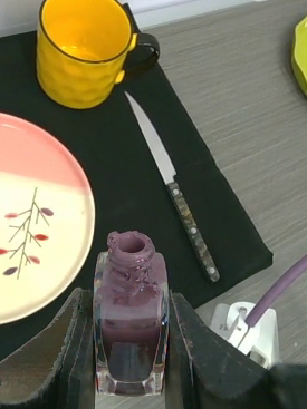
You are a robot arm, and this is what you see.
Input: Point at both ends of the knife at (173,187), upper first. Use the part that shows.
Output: (130,90) and (215,281)
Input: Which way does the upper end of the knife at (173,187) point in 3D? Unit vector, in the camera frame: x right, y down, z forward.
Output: [-0.37, -0.87, 0.32]
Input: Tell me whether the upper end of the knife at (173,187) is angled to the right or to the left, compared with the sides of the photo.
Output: Left.
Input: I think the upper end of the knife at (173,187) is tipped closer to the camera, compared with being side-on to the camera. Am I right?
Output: Nope.
